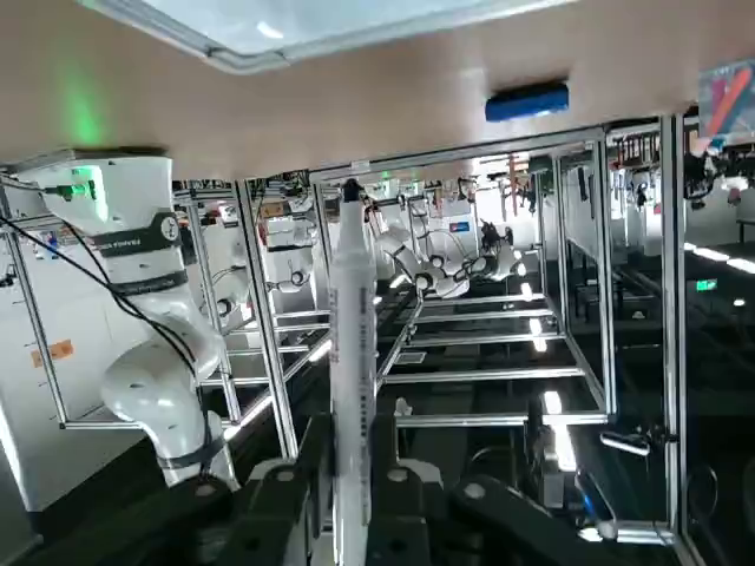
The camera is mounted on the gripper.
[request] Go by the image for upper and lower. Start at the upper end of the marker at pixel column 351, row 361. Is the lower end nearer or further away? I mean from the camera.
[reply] Further away
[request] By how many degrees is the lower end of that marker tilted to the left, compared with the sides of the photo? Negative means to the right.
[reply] 0
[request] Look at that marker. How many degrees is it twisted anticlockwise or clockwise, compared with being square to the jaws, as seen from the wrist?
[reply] Clockwise by 1°
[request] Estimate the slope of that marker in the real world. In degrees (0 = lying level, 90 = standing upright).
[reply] 80°
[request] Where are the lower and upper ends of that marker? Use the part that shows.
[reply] column 350, row 565 and column 352, row 179
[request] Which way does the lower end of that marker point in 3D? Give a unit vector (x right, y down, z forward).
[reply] (-0.01, 1.00, 0.08)
